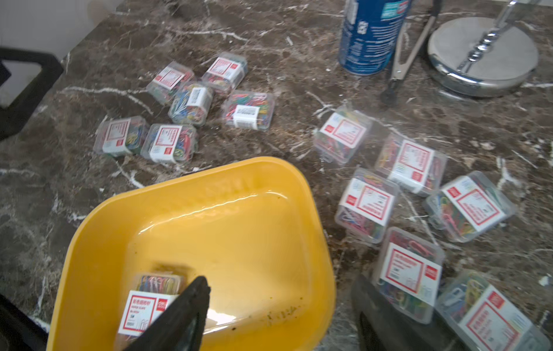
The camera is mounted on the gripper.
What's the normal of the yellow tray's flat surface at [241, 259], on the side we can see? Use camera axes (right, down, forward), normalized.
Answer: x=-0.11, y=-0.42, z=-0.90
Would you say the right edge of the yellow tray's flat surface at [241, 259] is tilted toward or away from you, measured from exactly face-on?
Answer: Toward me
